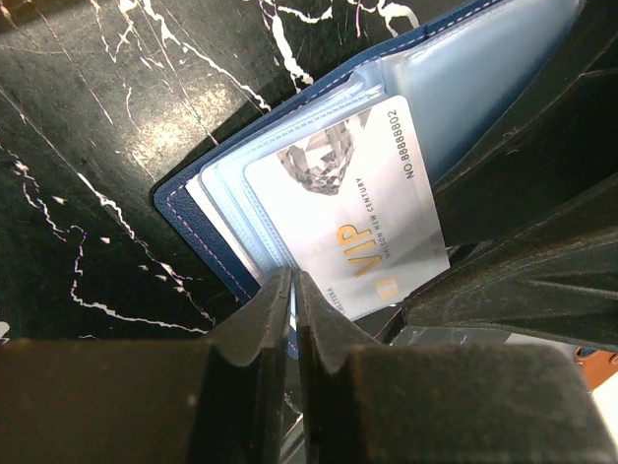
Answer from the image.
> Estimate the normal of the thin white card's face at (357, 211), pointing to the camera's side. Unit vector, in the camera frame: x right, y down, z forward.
x=0.18, y=0.55, z=-0.81
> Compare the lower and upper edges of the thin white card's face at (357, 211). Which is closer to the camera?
upper
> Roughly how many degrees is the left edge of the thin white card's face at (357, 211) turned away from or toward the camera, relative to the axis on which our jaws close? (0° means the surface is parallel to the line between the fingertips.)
9° toward
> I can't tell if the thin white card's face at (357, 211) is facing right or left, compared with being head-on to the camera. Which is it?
right
